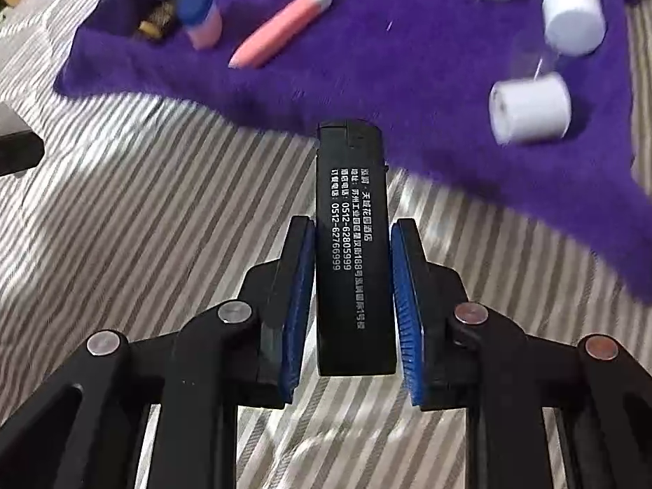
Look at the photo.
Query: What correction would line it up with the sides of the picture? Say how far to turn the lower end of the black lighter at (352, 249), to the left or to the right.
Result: turn it to the left by 2 deg
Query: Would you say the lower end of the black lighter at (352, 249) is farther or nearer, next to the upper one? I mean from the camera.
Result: nearer
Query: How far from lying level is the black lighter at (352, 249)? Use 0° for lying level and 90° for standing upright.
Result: 8 deg
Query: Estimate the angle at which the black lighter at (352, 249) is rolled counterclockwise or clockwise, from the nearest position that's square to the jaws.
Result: counterclockwise by 3 deg
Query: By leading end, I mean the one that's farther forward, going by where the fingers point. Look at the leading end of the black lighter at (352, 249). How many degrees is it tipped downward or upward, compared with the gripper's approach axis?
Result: upward by 47 deg
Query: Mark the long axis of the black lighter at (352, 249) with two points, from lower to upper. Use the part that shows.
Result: (357, 377) and (347, 120)
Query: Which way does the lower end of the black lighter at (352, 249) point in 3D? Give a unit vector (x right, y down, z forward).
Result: x=0.02, y=0.98, z=-0.21
